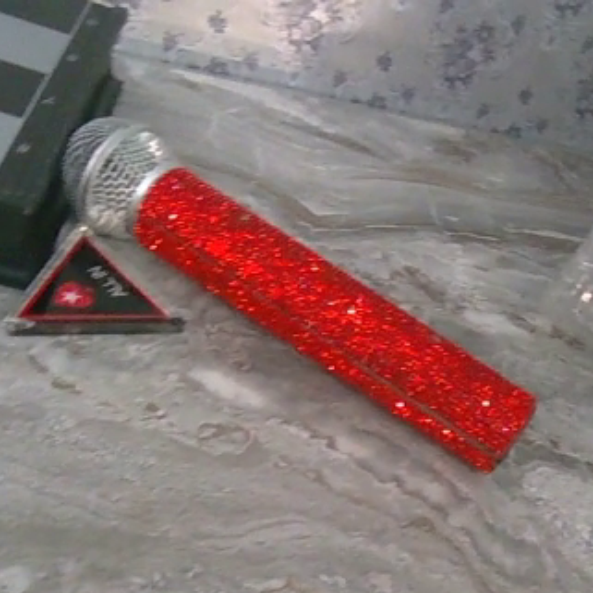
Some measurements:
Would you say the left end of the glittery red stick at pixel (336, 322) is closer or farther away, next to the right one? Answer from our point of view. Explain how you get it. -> Ends: left (145, 195); right (514, 440)
Axis, right to left (right, down, forward): [-0.82, -0.53, 0.23]
Result: farther away
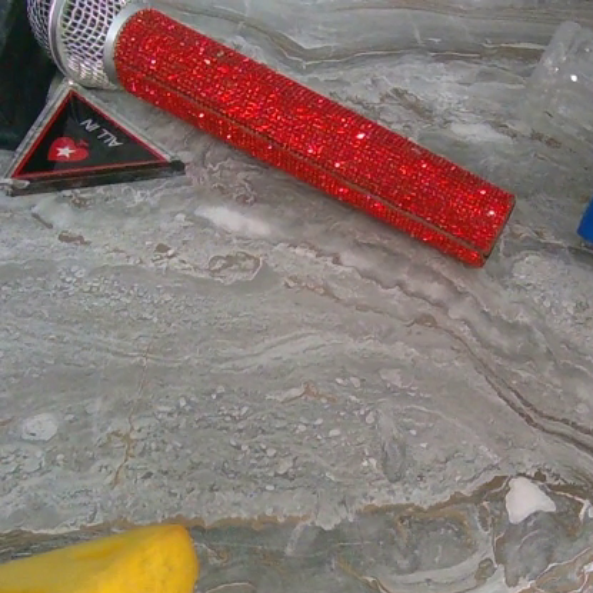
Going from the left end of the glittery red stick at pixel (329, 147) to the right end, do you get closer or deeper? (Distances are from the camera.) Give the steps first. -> Ends: right (497, 236); left (118, 35)
Axis, left to right (right, down, forward): [0.87, 0.45, -0.20]
Result: closer
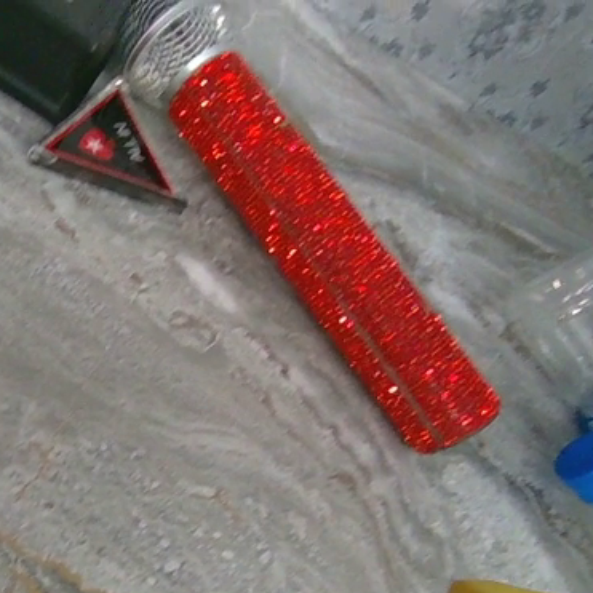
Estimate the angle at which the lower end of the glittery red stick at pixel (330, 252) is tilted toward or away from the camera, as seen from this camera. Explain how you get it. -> Ends: lower (467, 436); upper (193, 73)
Axis, upper to lower (right, down, forward): [0.59, 0.81, 0.00]
Result: toward the camera by 1°
